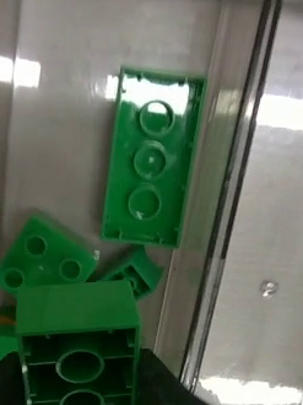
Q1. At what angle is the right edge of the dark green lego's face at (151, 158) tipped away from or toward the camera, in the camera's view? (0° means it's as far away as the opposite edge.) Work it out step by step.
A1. Normal (right, down, forward): x=0.06, y=0.13, z=-0.99
Result: away from the camera by 3°

